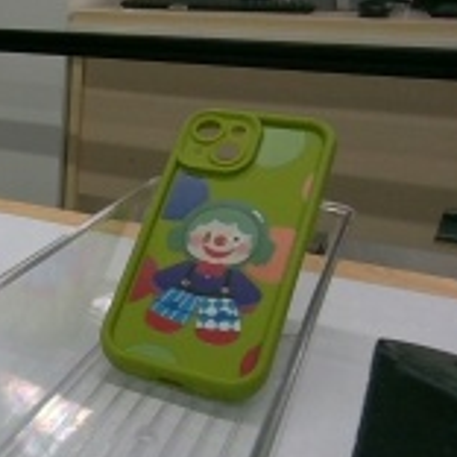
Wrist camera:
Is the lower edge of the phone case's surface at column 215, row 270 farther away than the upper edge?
No
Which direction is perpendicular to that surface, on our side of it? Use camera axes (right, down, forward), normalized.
(-0.04, -0.58, -0.82)
